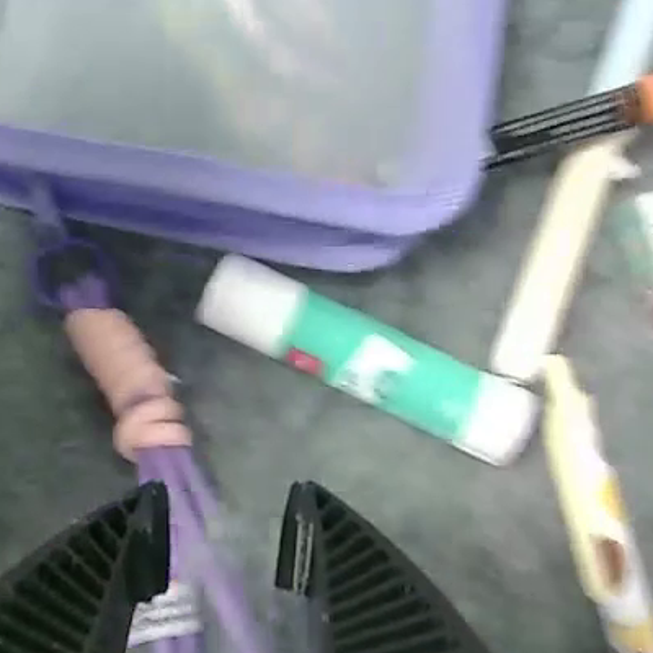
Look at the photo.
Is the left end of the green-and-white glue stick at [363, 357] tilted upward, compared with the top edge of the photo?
yes

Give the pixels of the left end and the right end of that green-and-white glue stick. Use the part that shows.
[208, 282] and [529, 437]

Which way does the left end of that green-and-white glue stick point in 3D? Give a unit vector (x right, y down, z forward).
(-0.90, -0.44, 0.02)

